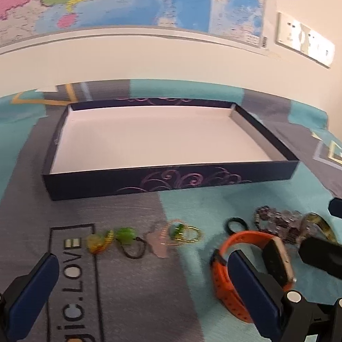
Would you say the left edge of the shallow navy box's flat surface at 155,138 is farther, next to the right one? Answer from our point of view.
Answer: Nope.
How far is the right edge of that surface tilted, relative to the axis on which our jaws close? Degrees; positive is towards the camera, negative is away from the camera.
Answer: -2
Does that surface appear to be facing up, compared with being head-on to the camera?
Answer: Yep.
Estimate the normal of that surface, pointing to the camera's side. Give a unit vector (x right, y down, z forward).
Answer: x=0.13, y=-0.77, z=-0.62
